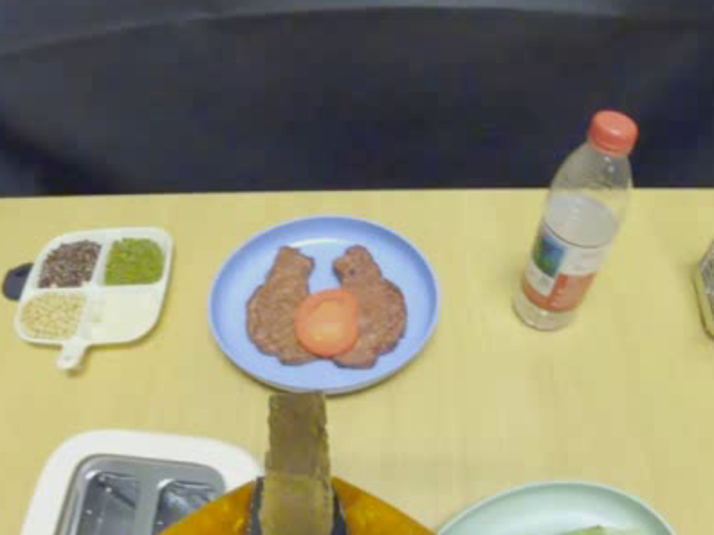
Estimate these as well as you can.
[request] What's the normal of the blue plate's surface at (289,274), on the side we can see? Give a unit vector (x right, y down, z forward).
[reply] (0.00, -0.62, -0.78)
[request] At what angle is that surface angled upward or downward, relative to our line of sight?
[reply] 38° up
